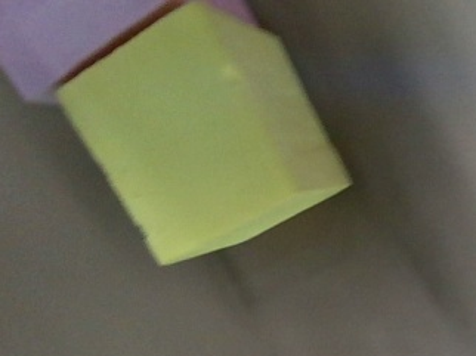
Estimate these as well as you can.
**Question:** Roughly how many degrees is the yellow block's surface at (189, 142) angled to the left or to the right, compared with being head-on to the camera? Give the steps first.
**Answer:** Normal (right, down, forward): x=-0.44, y=0.05, z=-0.90
Result: to the left by 30 degrees

